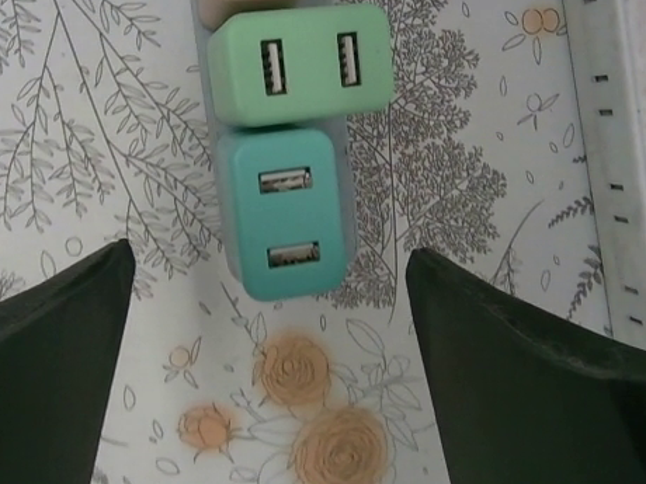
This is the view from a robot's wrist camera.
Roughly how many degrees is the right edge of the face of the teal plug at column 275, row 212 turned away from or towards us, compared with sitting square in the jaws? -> 9 deg away.
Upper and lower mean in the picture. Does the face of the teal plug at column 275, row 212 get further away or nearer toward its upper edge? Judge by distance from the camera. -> Nearer.
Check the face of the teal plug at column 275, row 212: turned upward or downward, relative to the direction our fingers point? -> Up.
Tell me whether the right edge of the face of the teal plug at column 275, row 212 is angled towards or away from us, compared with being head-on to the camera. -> Away.
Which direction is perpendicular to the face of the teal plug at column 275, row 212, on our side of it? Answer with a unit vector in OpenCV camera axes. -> [0.24, 0.23, -0.94]
